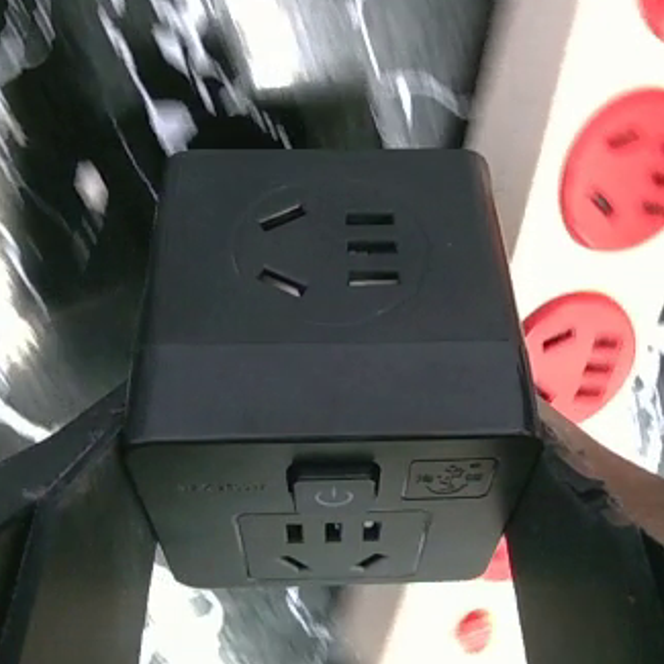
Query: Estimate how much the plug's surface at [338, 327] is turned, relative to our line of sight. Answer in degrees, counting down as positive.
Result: -36
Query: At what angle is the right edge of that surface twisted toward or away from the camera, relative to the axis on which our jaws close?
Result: Away by 1°
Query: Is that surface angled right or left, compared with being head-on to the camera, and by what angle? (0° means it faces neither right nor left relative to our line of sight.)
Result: Right by 1°
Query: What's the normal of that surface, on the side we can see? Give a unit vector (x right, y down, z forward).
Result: x=0.01, y=-0.59, z=-0.81
